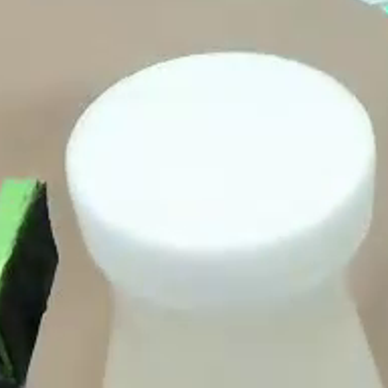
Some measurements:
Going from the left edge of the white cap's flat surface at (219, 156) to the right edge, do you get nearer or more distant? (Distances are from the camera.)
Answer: nearer
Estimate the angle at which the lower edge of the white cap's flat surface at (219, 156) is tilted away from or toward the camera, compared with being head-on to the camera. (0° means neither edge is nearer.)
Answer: 46° toward
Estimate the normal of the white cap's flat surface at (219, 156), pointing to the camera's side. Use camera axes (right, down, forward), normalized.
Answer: (-0.13, -0.68, -0.72)
